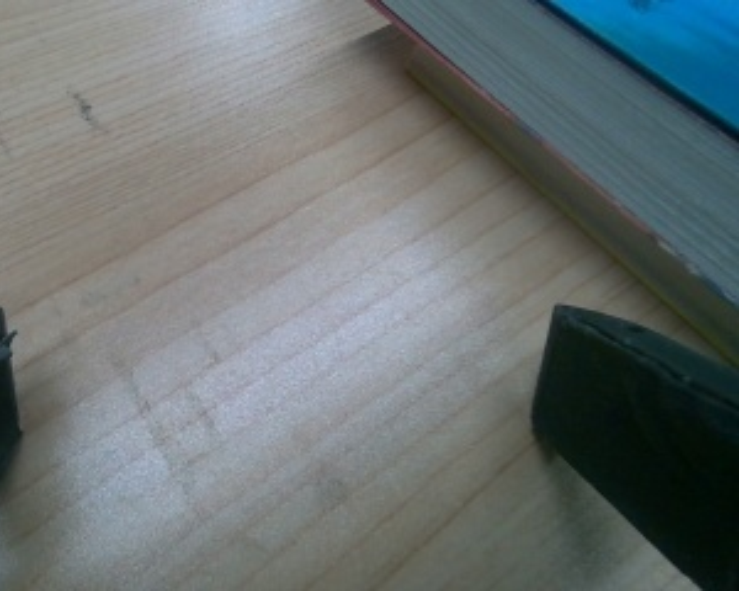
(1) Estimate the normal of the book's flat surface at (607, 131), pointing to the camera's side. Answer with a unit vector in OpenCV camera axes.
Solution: x=-0.75, y=0.45, z=-0.49
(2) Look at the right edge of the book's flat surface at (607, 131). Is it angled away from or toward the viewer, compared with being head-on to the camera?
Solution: Toward.
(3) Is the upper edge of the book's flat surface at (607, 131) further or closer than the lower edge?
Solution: Closer.
